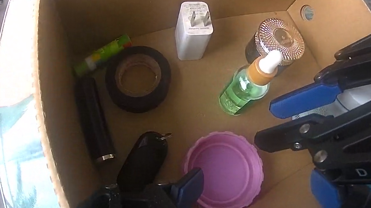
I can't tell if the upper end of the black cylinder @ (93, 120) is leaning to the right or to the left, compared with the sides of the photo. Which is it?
Left
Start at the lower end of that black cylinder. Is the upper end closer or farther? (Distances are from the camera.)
Farther
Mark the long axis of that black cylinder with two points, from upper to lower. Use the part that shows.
(84, 77) and (105, 162)
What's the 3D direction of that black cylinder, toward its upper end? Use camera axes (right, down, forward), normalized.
(-0.36, -0.89, 0.29)
